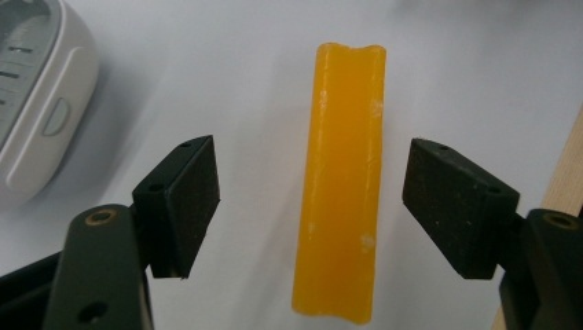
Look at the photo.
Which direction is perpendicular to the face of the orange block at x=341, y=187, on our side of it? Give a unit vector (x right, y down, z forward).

(-0.10, -0.20, -0.97)

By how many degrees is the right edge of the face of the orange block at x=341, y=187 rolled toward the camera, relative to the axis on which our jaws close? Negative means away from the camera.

6

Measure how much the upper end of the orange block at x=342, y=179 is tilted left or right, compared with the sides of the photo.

right by 5 degrees

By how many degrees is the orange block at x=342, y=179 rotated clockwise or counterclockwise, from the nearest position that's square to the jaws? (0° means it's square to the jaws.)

clockwise by 8 degrees

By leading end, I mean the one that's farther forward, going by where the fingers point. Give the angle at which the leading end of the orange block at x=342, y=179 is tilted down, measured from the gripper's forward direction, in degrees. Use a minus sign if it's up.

-61

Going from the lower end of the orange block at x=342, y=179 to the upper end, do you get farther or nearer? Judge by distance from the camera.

farther

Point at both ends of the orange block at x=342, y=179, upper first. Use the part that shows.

x=355, y=43 and x=329, y=318

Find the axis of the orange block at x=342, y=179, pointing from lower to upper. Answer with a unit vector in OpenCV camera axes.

(0.12, -0.97, 0.19)

